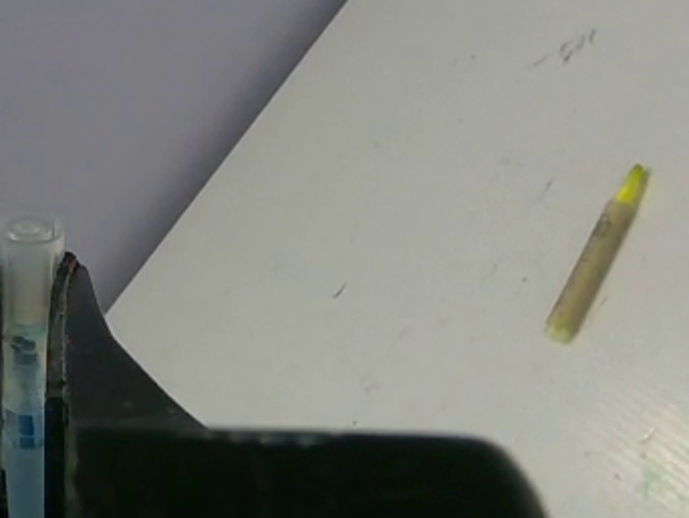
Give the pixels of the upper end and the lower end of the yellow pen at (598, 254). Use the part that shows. (643, 165) and (555, 340)
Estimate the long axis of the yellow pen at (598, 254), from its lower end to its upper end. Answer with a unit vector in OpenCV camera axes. [0.47, -0.85, 0.26]
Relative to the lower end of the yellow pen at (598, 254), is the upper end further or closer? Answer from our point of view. Further
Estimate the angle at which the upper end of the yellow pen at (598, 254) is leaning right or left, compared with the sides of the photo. 27° right
